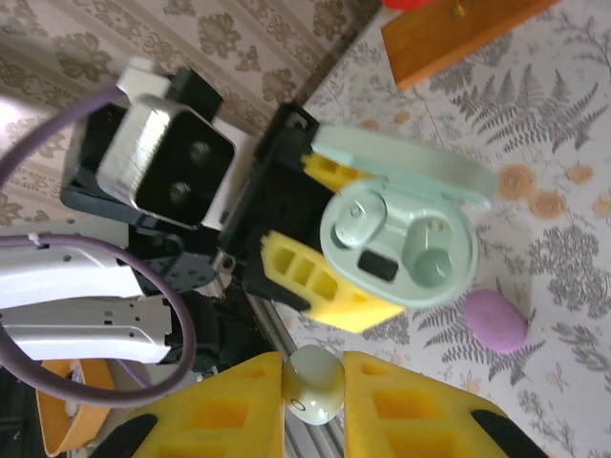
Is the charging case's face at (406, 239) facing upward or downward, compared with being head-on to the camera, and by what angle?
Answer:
5° upward.
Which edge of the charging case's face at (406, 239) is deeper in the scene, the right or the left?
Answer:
The left edge.
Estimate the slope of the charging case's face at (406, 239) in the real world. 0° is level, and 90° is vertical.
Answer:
14°.
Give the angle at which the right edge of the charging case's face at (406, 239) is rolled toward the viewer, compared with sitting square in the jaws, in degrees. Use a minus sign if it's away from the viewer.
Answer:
31
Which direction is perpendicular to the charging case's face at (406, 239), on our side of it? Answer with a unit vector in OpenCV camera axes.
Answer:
(-0.52, -0.11, -0.85)
